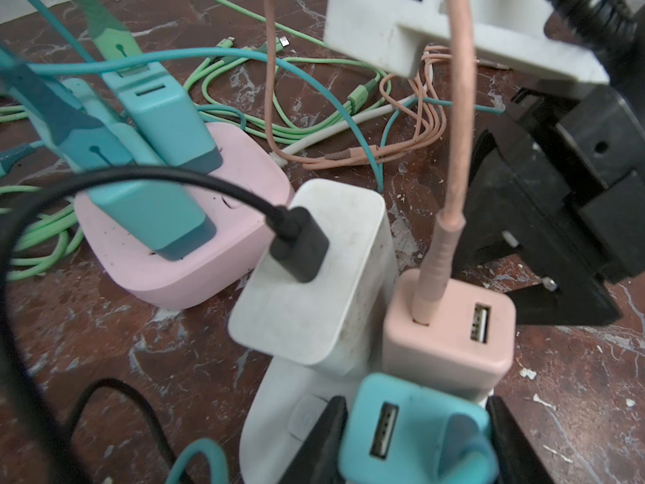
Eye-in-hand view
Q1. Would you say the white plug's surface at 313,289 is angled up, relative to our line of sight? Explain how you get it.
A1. Normal (right, down, forward): [-0.23, -0.48, -0.85]
Result: Yes.

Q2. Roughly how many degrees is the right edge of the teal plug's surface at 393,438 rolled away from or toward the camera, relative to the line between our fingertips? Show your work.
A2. Normal (right, down, forward): [-0.27, -0.46, -0.84]
Line between the fingertips: [0.95, 0.00, -0.30]
Result: 0°.

